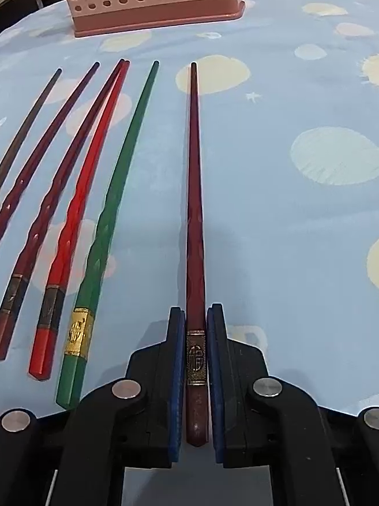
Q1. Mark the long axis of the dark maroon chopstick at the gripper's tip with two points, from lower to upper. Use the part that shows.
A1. (197, 446) and (193, 62)

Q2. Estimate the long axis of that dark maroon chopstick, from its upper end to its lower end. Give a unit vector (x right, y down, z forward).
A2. [0.00, 0.82, -0.58]

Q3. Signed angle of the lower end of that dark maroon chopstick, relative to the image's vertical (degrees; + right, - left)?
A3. 1

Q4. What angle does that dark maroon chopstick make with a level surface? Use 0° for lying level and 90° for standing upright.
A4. 2°

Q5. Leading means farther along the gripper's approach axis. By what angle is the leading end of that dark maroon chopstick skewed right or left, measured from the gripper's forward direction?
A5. 1° left

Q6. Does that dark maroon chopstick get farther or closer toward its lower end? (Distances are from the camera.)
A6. Closer

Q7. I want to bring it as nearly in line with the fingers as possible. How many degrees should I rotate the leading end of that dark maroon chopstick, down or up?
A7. Turn it 37° down

